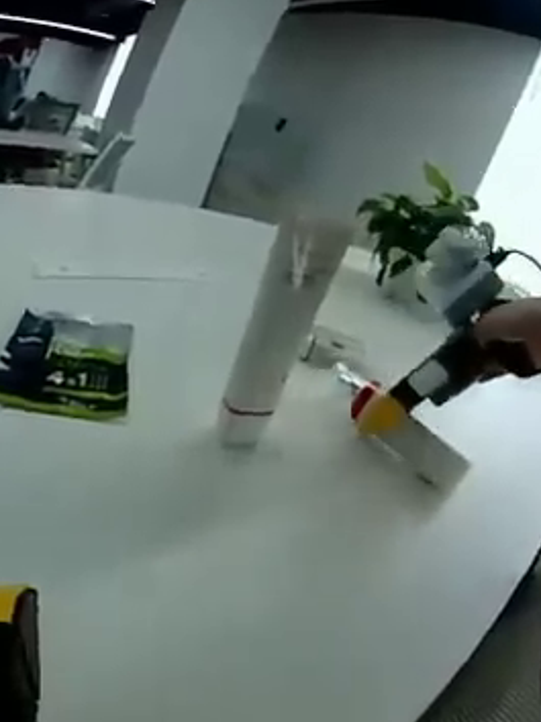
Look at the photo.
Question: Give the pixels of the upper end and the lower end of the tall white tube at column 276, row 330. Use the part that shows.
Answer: column 324, row 214 and column 230, row 446

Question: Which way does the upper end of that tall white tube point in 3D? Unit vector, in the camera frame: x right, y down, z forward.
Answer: x=0.34, y=-0.85, z=-0.39

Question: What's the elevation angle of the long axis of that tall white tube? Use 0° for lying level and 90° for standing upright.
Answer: 88 degrees

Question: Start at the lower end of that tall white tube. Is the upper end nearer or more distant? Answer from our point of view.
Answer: nearer

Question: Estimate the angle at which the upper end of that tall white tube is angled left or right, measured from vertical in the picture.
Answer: right by 22 degrees

